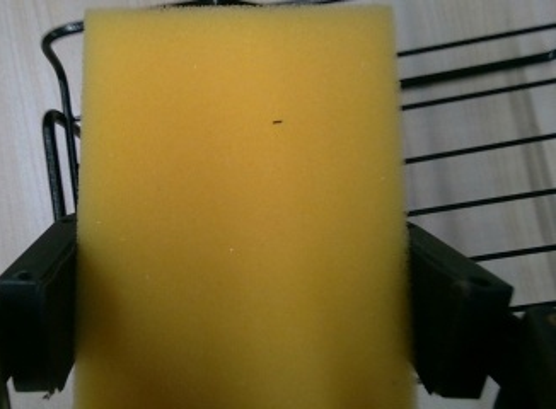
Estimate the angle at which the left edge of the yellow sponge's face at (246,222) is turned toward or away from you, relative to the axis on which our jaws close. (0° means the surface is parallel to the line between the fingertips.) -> Away from me by 1°
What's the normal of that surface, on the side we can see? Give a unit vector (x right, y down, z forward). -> x=0.20, y=-0.02, z=-0.98
